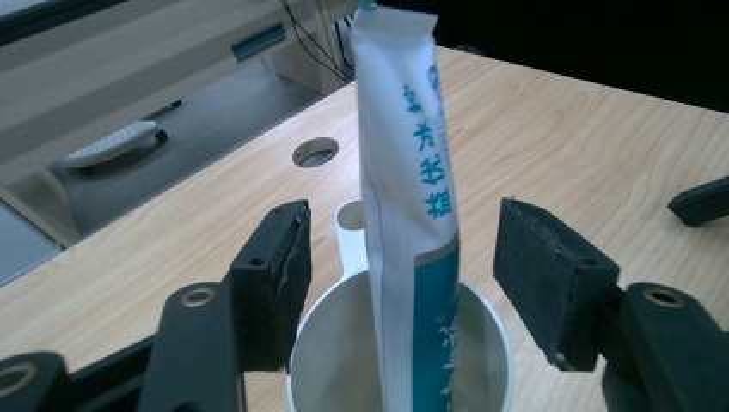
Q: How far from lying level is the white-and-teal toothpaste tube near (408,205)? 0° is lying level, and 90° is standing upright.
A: 66°
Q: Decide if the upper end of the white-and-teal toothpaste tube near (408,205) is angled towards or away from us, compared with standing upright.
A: away
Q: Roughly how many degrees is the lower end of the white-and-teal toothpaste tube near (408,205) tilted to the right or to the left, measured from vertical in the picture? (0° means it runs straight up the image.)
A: 4° right
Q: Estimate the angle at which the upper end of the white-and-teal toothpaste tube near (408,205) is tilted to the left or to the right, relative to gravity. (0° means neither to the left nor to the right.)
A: 6° right
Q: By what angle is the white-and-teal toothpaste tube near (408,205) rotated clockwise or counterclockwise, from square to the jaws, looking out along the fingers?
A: 6° CCW
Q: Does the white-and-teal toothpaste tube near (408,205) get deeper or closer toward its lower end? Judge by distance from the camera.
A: deeper
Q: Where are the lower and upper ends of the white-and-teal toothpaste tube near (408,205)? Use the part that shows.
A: (421,411) and (395,1)
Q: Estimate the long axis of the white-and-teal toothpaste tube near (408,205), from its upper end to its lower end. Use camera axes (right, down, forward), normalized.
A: [0.10, 0.93, 0.35]
